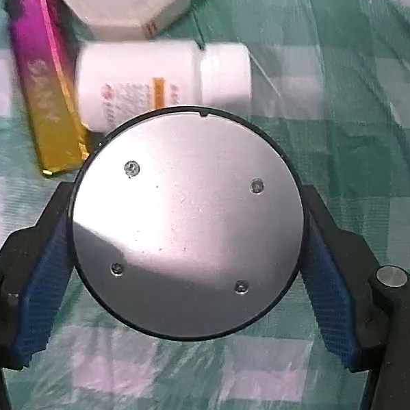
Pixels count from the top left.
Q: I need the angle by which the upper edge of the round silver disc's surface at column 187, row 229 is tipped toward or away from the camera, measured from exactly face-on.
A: Toward the camera by 7°
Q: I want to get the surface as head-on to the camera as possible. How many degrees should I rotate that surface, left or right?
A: 0°
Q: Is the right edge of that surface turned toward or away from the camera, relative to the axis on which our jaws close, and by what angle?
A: Toward the camera by 1°
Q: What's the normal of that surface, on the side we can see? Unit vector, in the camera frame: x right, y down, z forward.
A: (0.04, 0.06, -1.00)
